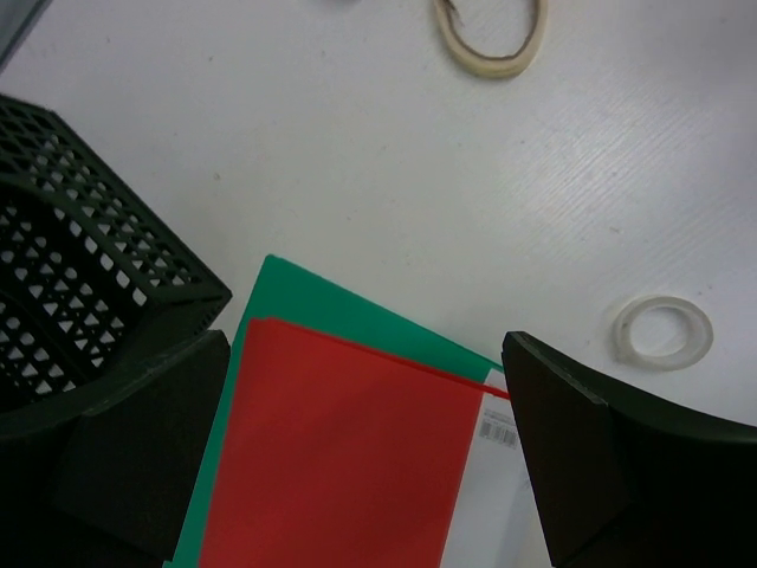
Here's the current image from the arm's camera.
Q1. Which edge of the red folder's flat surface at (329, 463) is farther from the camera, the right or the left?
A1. Left

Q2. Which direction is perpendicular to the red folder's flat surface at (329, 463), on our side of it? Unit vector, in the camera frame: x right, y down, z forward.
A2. x=-0.38, y=-0.04, z=-0.92

